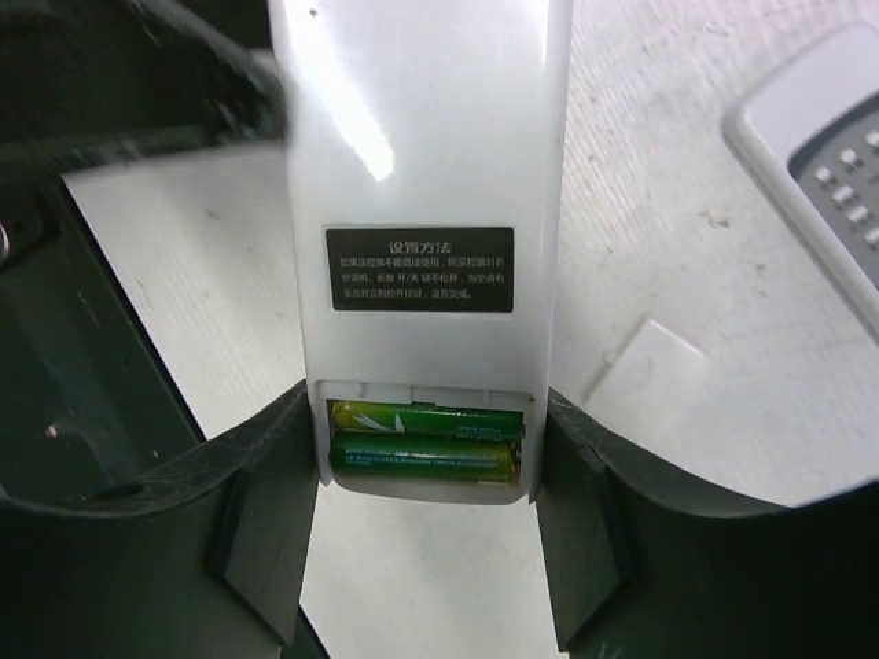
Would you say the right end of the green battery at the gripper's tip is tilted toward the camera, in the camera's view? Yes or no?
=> yes
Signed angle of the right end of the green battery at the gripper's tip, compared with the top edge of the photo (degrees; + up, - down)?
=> -4
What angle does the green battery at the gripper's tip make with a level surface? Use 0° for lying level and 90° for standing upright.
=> 0°
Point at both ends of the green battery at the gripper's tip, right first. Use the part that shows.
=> (522, 429) and (330, 414)
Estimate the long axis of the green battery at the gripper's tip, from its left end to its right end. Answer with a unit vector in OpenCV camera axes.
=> [0.98, 0.05, -0.18]
